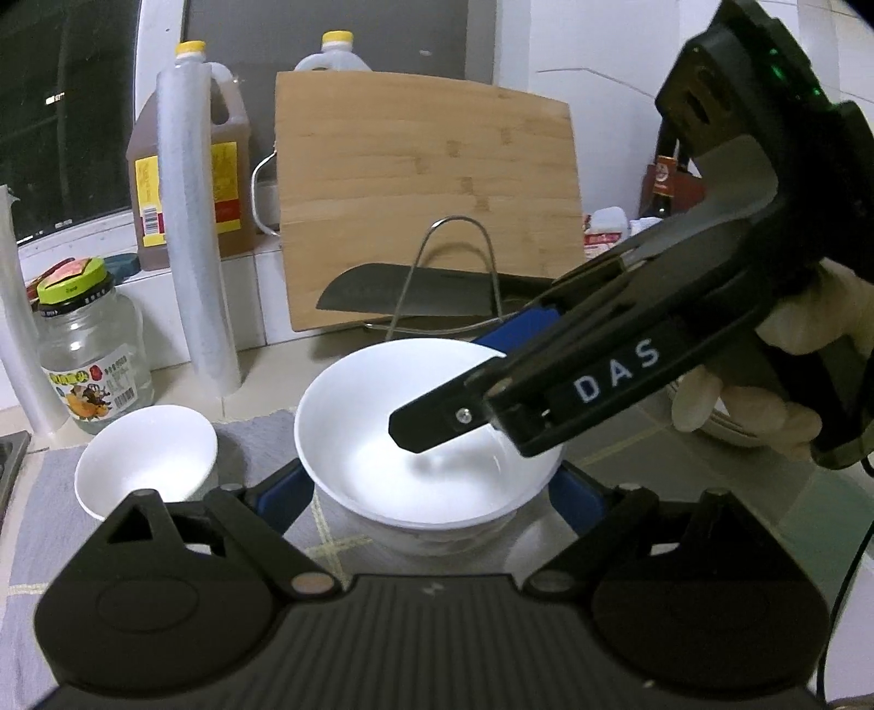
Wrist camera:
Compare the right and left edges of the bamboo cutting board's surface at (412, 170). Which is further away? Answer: right
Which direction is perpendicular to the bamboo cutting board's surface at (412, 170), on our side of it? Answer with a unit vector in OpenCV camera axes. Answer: (0.44, 0.17, -0.88)
